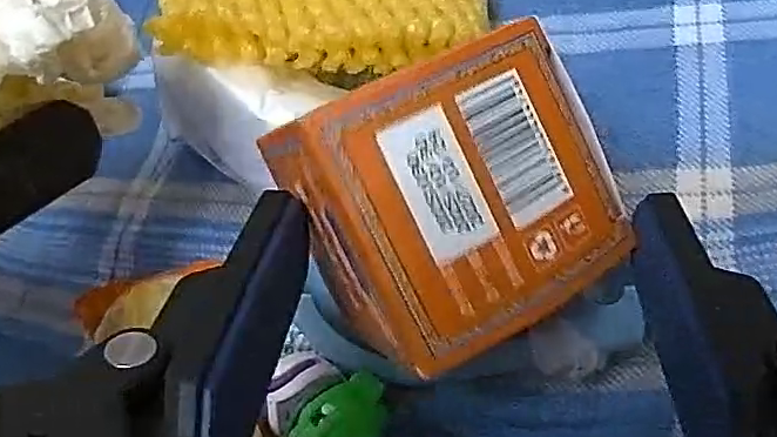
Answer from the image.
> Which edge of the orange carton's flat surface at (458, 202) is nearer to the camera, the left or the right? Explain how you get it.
Normal (right, down, forward): (0.20, 0.00, -0.98)
Result: Left
